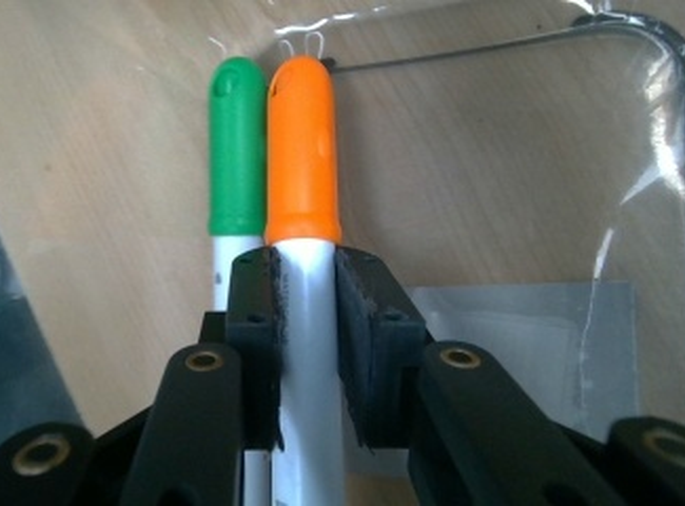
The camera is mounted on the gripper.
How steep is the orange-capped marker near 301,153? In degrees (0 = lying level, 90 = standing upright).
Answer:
7 degrees
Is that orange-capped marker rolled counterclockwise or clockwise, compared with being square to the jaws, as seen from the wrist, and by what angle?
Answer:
CCW by 3 degrees
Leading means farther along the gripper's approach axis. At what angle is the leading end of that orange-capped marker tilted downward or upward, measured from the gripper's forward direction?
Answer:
up by 65 degrees
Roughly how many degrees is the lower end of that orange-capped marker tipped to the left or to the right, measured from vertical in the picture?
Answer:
right by 3 degrees
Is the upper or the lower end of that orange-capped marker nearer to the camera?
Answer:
lower
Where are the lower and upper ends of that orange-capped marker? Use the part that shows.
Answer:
305,242 and 296,57
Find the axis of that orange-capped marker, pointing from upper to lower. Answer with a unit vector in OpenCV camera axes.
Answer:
(0.06, 0.99, -0.12)
